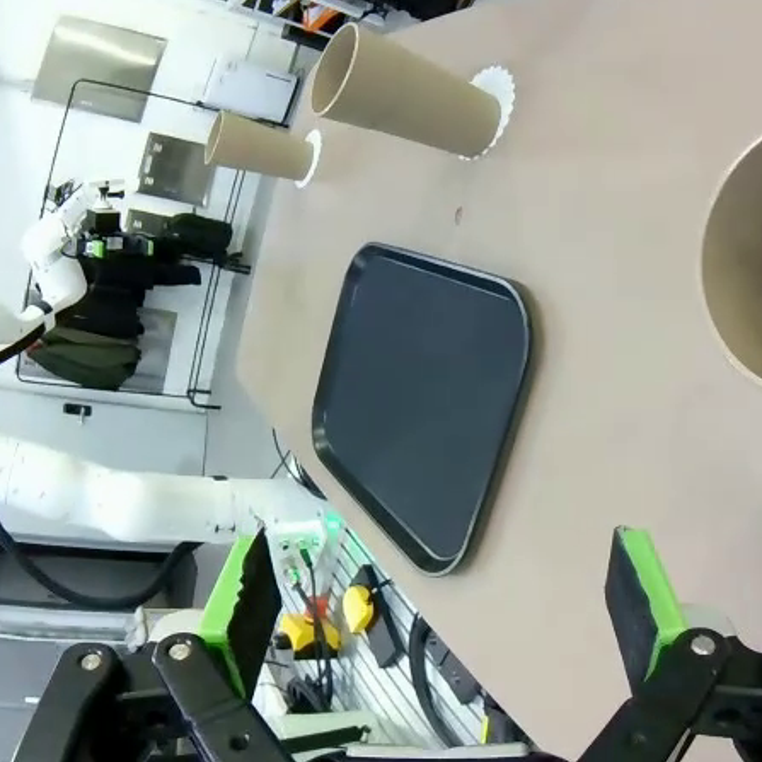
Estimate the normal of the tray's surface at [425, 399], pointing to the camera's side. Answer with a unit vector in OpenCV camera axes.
(-0.86, -0.11, -0.49)

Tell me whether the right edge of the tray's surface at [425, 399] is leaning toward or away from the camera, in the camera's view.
toward

